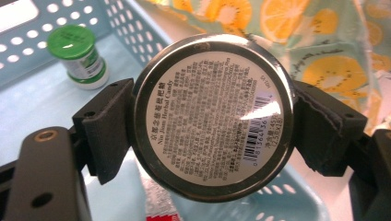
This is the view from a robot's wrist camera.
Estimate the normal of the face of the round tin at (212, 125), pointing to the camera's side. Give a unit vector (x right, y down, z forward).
x=0.03, y=0.09, z=-1.00
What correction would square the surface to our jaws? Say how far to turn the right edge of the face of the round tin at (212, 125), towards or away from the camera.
turn it 2 degrees towards the camera
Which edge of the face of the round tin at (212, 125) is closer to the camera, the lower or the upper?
the upper edge
